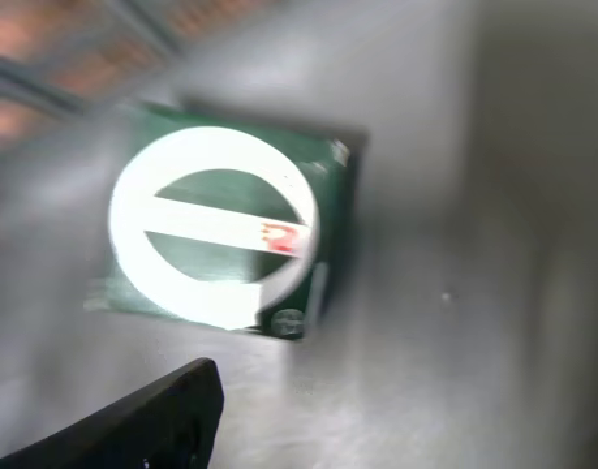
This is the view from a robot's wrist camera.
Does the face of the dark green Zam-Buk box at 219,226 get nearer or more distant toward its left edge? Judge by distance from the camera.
More distant
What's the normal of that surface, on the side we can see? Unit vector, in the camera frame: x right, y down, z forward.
x=-0.18, y=0.00, z=-0.98
